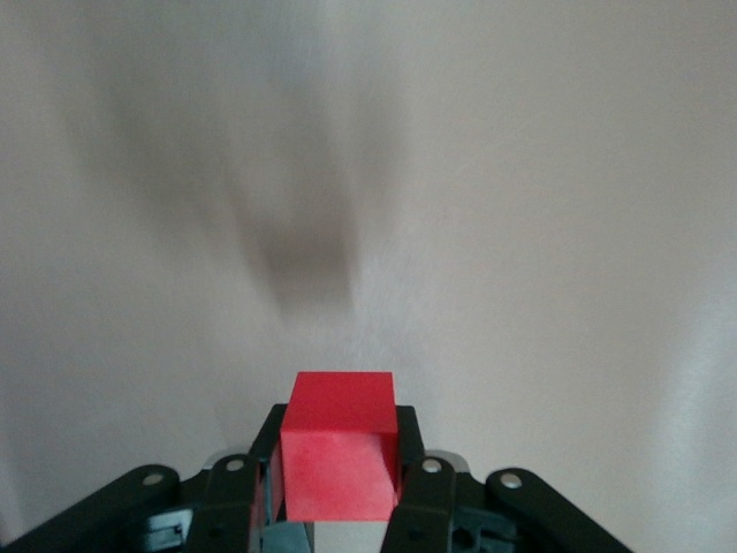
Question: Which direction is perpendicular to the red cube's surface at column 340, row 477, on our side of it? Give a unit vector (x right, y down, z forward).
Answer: [-0.01, 0.13, -0.99]

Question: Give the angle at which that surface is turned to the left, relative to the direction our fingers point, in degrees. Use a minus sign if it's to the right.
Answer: 0

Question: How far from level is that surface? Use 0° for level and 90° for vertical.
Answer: 13 degrees

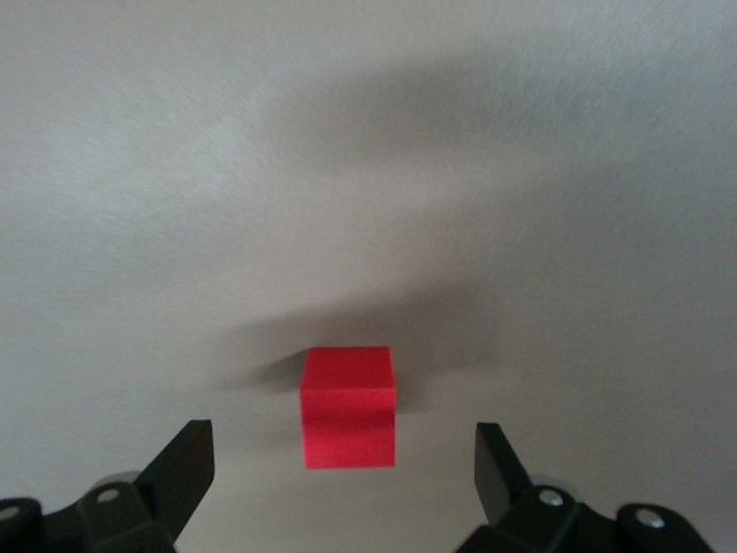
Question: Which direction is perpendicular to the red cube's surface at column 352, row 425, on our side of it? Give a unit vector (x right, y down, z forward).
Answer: [-0.01, 0.25, -0.97]

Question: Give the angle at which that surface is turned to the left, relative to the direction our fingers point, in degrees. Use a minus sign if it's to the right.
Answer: 0

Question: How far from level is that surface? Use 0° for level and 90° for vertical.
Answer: 2 degrees

